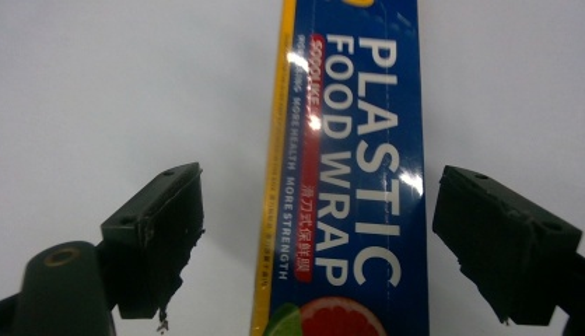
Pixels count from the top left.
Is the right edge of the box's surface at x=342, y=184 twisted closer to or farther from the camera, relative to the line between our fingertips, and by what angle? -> closer by 1°
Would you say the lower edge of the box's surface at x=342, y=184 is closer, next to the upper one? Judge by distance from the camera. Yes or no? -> yes
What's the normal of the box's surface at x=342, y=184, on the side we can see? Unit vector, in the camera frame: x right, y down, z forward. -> (0.00, -0.27, -0.96)
